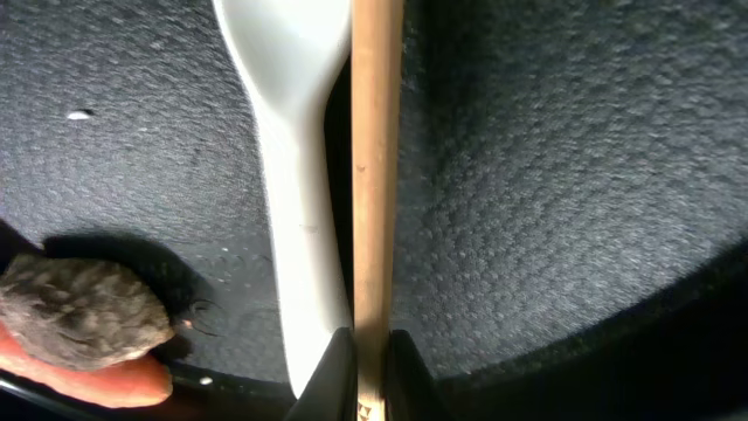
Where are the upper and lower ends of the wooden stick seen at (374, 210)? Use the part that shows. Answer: (377, 0) and (371, 420)
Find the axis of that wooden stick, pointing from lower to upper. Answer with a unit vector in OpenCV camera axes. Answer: x=0.01, y=-0.92, z=-0.38
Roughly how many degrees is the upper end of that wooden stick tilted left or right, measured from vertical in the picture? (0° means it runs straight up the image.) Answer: 1° right.
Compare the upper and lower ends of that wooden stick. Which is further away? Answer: Lower.
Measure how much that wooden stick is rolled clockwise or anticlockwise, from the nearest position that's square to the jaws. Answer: 0°.
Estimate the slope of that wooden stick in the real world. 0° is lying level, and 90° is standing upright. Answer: 10°.
